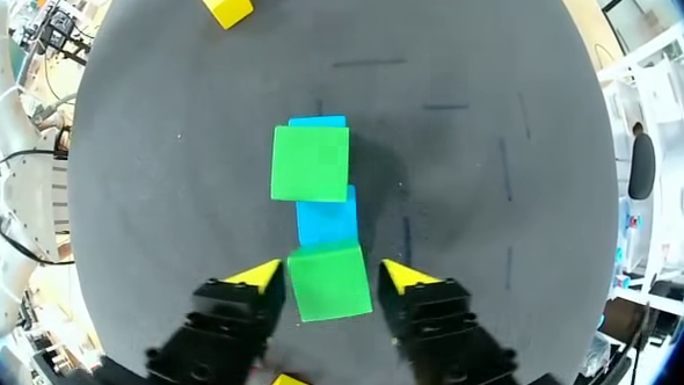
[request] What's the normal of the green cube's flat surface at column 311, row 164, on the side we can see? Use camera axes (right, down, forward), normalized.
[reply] x=0.00, y=0.00, z=-1.00
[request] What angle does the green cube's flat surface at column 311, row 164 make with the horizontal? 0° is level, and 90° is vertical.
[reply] 1°
